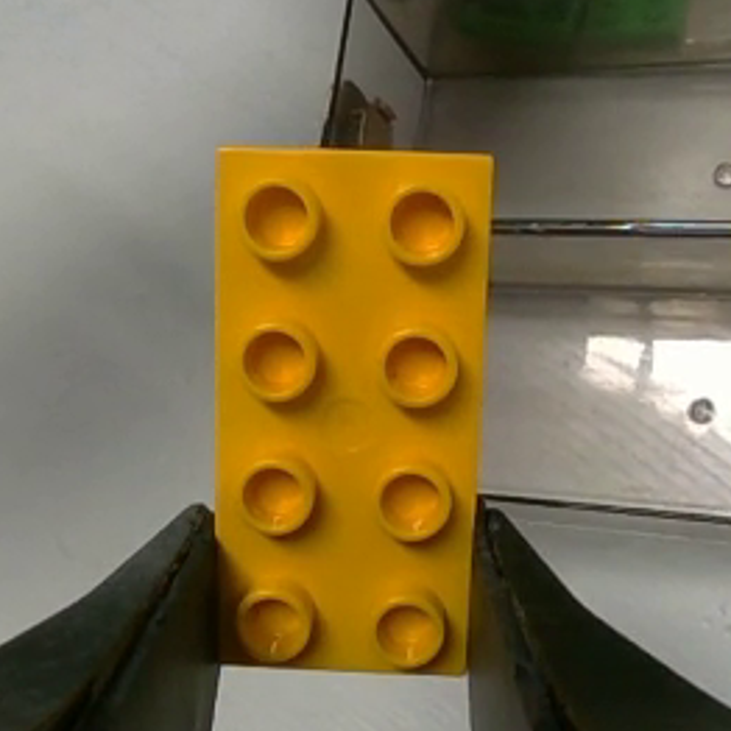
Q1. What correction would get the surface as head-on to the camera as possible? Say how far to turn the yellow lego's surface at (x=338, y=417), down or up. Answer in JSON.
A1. {"turn": "up", "degrees": 11}

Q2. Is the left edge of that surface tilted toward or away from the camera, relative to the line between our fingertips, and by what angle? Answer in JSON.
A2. {"direction": "away", "degrees": 1}

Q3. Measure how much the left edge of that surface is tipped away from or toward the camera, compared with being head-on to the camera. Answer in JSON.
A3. {"direction": "away", "degrees": 4}

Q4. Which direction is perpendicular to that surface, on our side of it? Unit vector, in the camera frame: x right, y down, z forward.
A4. (-0.05, 0.15, -0.99)

